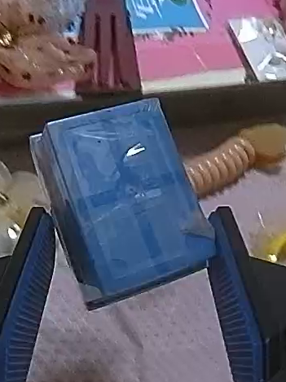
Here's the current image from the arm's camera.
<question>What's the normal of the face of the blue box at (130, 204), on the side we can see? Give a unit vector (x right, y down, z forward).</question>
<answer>[0.19, -0.31, -0.93]</answer>
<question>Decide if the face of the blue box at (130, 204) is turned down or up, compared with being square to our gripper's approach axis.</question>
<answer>Up.</answer>
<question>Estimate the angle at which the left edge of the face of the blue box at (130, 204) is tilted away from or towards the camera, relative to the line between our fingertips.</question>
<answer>Towards the camera by 8 degrees.</answer>
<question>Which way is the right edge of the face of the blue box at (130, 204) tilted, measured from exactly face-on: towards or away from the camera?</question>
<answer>Away from the camera.</answer>
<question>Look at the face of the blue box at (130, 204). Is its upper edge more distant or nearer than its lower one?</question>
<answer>More distant.</answer>
